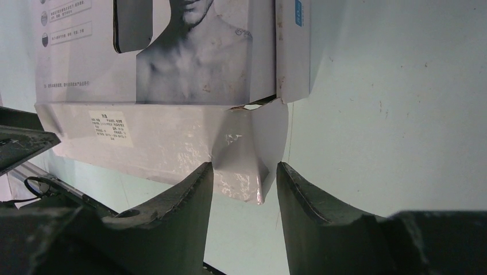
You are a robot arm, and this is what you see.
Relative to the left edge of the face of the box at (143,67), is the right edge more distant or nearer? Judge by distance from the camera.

Nearer

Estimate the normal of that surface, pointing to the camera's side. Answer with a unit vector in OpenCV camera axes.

x=-0.50, y=0.01, z=-0.86

